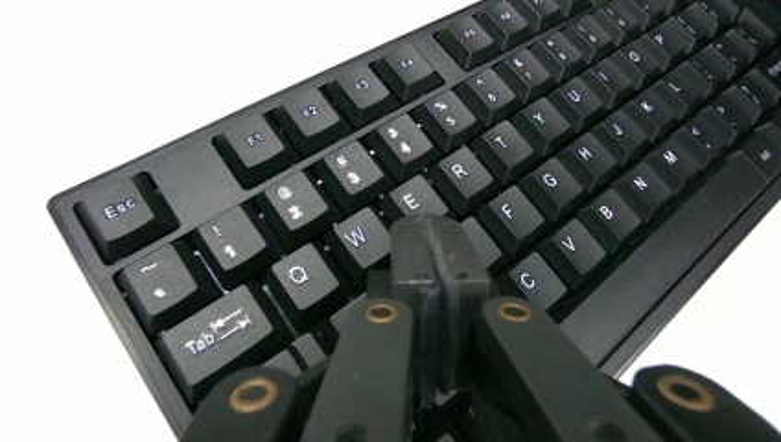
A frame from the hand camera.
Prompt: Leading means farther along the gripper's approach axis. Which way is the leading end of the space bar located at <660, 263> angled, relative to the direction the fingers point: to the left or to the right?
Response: Right

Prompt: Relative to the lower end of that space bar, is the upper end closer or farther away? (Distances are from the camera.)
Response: Farther away

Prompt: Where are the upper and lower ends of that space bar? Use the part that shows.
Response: <761, 162> and <577, 348>

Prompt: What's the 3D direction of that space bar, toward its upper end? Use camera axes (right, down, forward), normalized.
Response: x=0.78, y=-0.52, z=0.34

